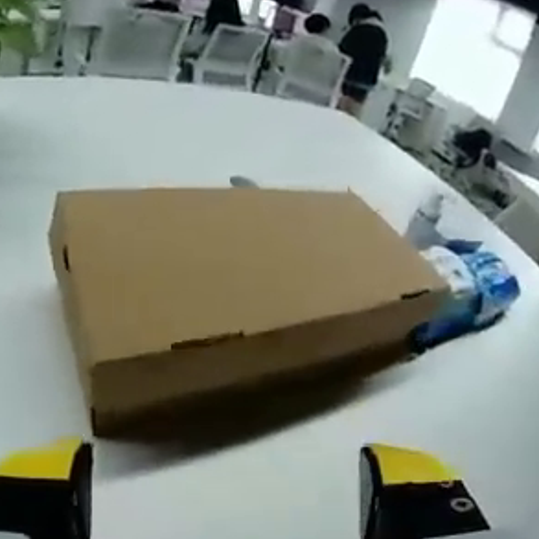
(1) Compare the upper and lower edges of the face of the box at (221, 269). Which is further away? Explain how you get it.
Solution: Normal (right, down, forward): (0.30, -0.72, -0.62)
Result: Upper.
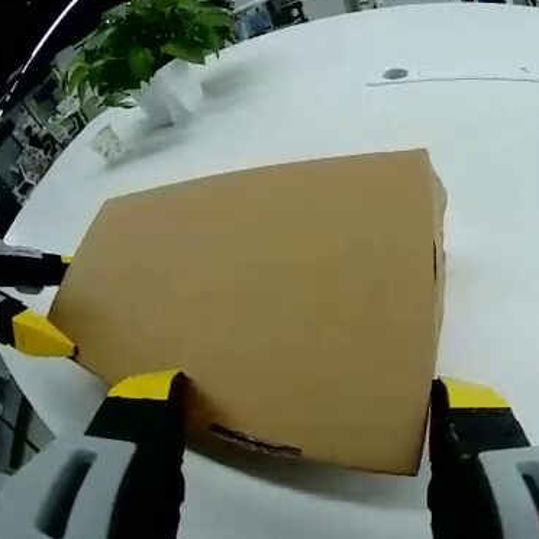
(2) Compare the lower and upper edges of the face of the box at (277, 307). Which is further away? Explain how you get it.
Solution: Normal (right, down, forward): (-0.41, -0.52, -0.75)
Result: Upper.
